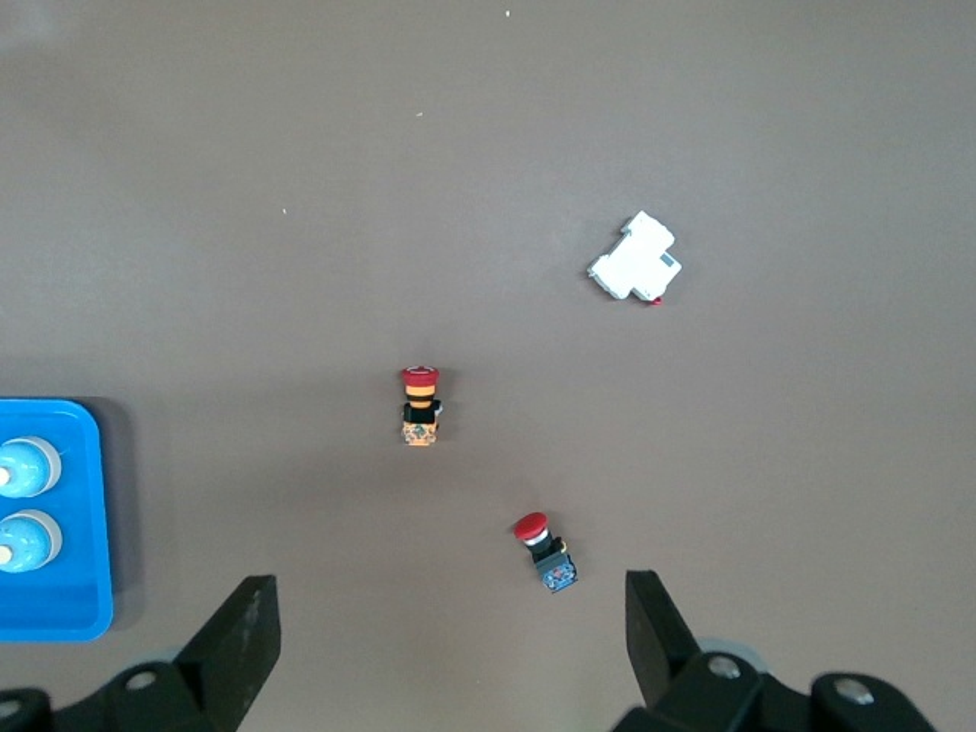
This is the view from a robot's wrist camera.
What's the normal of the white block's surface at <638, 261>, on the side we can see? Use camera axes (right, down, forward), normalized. [-0.04, 0.12, -0.99]
